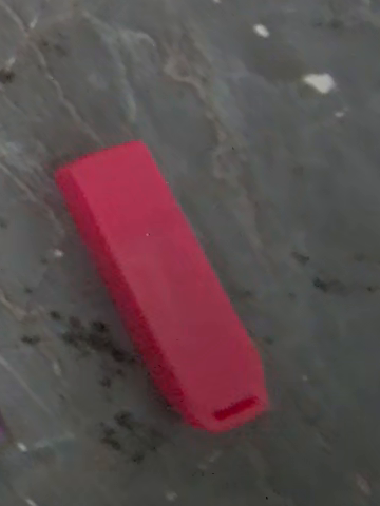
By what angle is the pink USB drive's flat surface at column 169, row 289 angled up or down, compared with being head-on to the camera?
1° up
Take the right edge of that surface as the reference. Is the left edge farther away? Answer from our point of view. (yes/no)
no
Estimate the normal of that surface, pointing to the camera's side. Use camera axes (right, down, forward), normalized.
[0.60, -0.05, -0.80]
